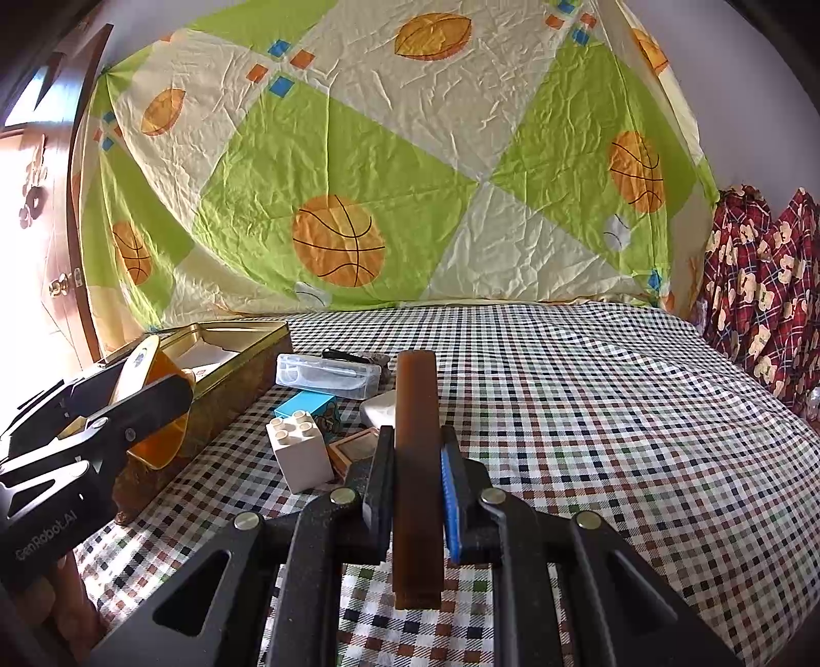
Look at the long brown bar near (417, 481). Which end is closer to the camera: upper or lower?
the lower end
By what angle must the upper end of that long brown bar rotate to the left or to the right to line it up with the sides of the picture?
0°
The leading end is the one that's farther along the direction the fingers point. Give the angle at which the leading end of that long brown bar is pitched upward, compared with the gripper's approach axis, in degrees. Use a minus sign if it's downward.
40
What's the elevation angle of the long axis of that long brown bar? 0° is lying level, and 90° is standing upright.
31°
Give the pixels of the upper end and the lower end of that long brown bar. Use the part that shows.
(416, 350) and (417, 609)
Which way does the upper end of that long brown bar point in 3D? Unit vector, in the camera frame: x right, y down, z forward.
(0.00, -0.78, 0.62)
